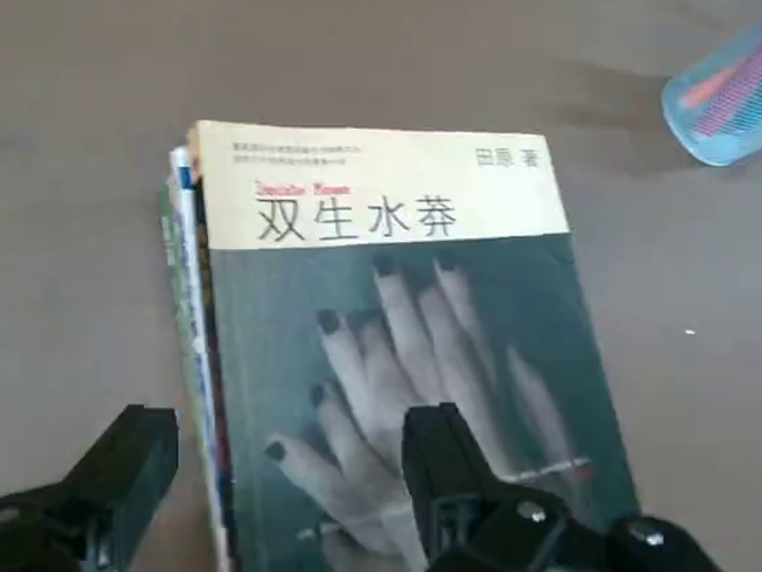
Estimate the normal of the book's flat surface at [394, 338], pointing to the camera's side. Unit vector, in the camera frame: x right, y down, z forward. x=0.43, y=-0.23, z=-0.87
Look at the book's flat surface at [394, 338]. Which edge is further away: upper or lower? upper
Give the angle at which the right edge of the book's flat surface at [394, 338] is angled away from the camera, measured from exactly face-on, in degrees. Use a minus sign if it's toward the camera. 27
